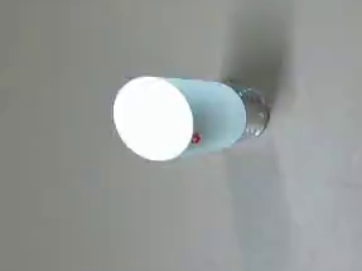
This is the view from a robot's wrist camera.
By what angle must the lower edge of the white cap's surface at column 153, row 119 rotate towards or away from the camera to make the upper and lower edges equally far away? Turn it 4° towards the camera.
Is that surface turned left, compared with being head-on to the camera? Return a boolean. True
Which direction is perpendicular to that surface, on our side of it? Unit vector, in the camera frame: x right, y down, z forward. (-0.44, 0.08, -0.90)
